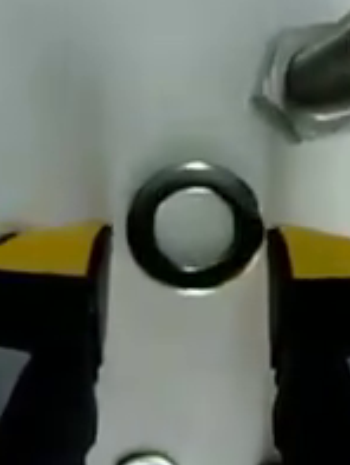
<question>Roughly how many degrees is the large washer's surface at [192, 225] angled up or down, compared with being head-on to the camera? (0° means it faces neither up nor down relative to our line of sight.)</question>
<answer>Down by 9°.</answer>
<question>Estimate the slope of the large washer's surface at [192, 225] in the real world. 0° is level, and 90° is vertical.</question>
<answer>0°.</answer>
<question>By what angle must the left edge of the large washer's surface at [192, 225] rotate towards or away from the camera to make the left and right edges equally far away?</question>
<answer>Turn it away from the camera by 3°.</answer>
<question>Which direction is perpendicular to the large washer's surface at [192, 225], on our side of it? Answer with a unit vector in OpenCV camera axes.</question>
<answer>(0.02, 0.18, -0.98)</answer>
